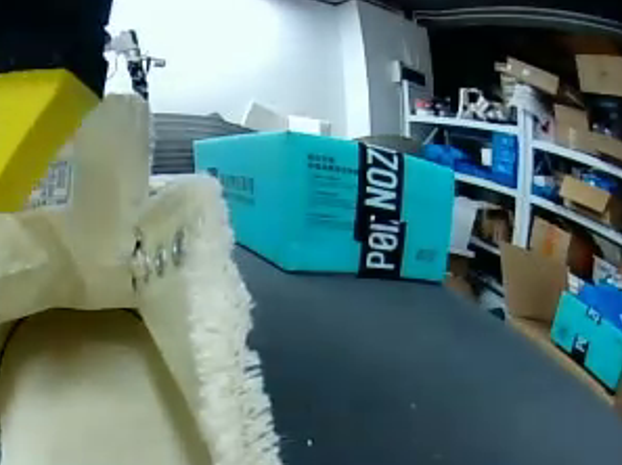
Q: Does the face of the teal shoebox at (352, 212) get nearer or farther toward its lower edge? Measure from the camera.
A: Farther
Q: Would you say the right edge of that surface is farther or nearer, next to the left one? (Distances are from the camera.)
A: Farther
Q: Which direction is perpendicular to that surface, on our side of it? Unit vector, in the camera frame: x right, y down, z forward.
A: (0.47, 0.18, -0.86)
